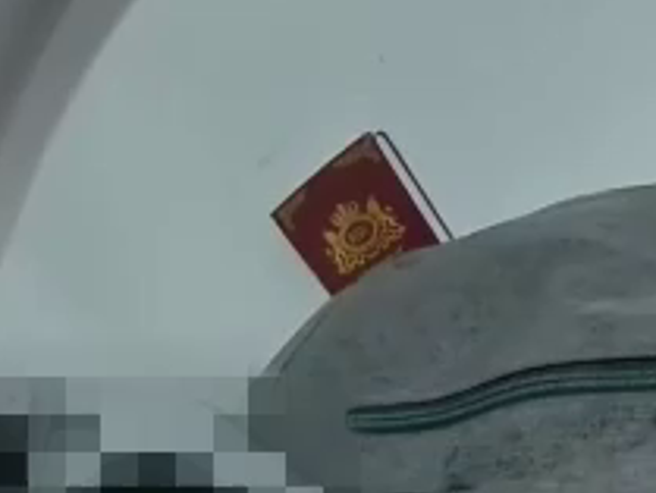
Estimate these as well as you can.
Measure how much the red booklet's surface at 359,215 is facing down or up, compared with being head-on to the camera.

14 degrees down.

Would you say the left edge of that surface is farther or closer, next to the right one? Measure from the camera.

Farther.

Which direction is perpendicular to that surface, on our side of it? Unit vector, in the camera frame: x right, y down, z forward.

(-0.44, 0.28, -0.85)

